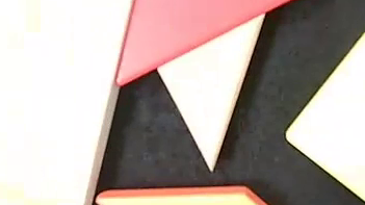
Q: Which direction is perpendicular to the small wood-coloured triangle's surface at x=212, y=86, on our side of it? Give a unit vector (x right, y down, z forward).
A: (-0.23, 0.17, -0.96)
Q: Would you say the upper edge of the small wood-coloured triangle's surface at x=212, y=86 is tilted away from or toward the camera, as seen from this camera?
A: Toward the camera.
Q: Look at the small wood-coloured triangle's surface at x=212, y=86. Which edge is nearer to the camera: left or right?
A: The right edge.
